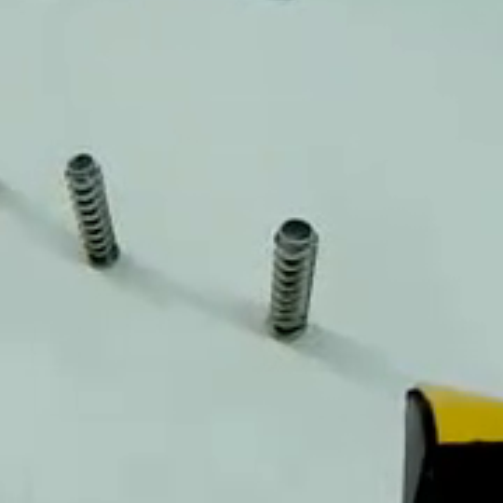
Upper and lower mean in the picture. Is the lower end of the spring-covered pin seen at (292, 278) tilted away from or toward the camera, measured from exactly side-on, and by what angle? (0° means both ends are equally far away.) 50° away.
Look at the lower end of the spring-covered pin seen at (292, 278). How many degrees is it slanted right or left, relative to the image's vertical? 6° left.
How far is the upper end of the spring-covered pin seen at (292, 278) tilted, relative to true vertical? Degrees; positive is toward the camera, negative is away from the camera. 0
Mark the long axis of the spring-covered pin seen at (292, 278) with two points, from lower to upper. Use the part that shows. (285, 337) and (298, 219)
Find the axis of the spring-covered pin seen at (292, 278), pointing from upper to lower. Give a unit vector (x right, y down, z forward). [-0.01, 0.68, 0.73]
